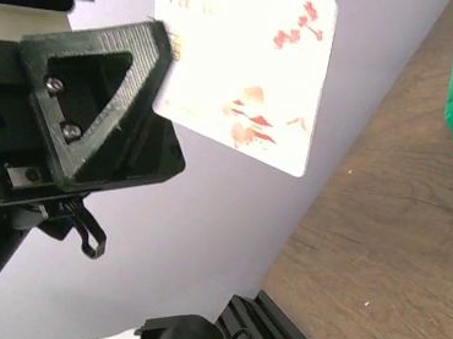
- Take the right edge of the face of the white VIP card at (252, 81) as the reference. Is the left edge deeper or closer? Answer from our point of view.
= Deeper.
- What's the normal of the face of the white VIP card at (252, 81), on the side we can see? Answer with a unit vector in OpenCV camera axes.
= [-0.73, 0.11, -0.67]
